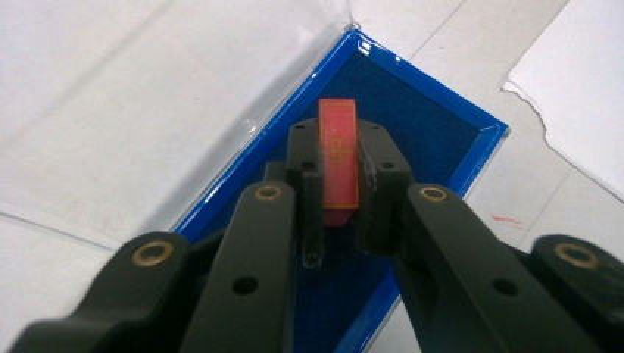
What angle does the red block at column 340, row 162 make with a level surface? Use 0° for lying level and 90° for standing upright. 3 deg
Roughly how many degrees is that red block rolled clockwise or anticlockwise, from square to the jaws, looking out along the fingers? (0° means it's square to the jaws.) anticlockwise by 3 deg
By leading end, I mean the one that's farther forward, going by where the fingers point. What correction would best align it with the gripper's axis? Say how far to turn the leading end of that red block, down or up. turn it down by 61 deg
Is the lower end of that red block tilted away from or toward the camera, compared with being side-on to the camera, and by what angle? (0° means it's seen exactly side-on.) toward by 15 deg
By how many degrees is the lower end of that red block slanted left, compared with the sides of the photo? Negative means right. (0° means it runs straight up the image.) -4
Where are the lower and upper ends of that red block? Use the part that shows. column 345, row 225 and column 336, row 98
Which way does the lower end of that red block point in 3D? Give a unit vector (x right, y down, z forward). [0.05, 0.98, -0.20]
